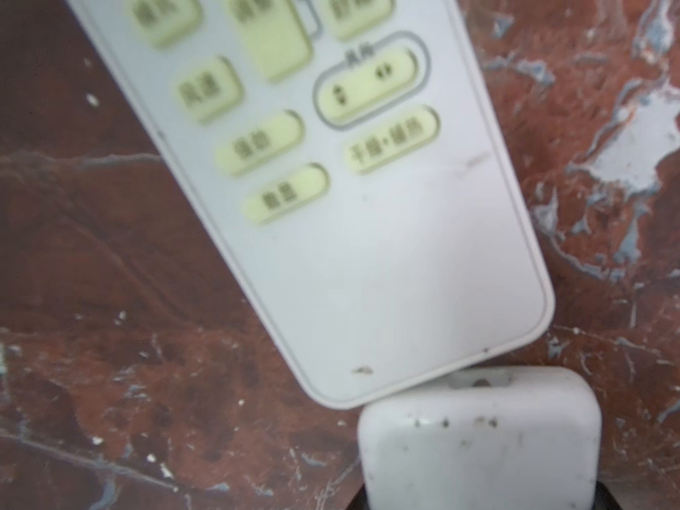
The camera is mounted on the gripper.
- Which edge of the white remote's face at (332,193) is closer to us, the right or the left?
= The right edge
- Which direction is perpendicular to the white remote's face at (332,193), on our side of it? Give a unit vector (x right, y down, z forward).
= x=-0.43, y=0.21, z=-0.88
